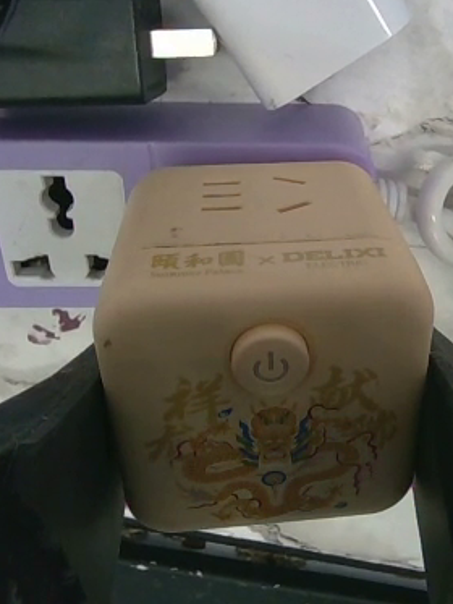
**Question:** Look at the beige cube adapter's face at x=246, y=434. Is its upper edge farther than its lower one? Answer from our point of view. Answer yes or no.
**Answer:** No.

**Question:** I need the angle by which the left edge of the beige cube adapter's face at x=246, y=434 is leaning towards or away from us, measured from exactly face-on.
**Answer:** Towards by 3°.

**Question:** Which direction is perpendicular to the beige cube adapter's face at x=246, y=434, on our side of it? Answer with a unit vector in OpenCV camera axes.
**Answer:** [0.01, 0.51, -0.86]

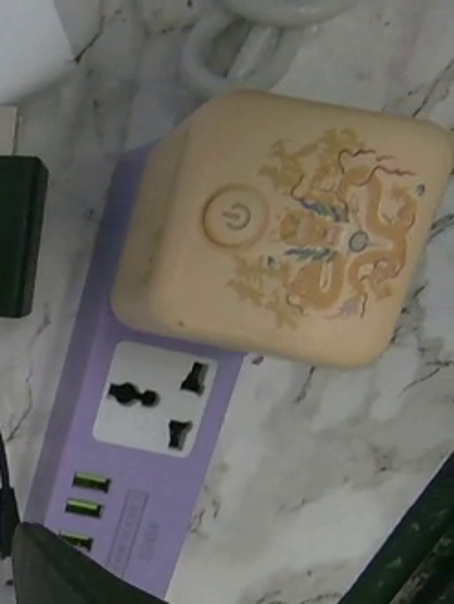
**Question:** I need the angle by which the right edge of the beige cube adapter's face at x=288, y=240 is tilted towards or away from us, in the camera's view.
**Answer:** Away by 24°.

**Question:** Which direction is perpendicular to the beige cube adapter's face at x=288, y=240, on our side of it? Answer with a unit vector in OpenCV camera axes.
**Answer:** [0.34, 0.03, -0.94]

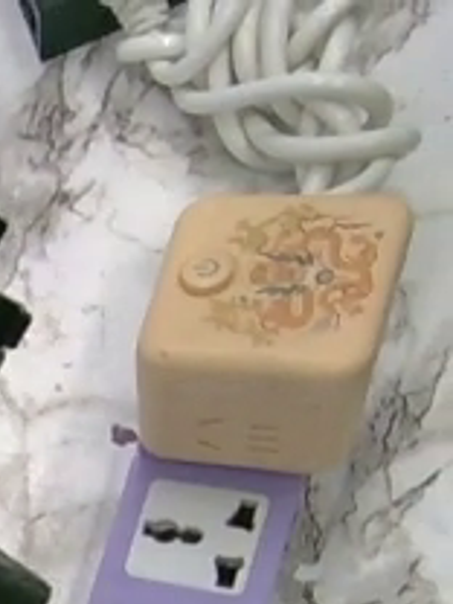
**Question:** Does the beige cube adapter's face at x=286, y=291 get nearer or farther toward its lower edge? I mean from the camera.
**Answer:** Nearer.

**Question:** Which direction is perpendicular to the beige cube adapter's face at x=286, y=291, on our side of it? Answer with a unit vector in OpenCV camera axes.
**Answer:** [-0.01, -0.56, -0.83]

